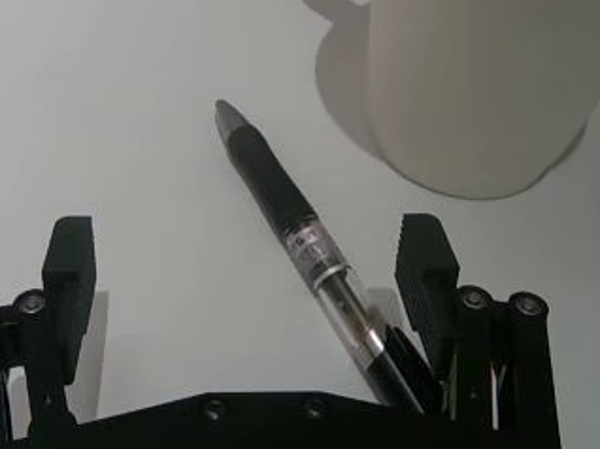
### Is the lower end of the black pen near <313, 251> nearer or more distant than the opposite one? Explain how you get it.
Ends: lower <421, 418>; upper <216, 102>
Axis, upper to lower (right, down, forward): (0.50, 0.75, -0.43)
Result: Nearer

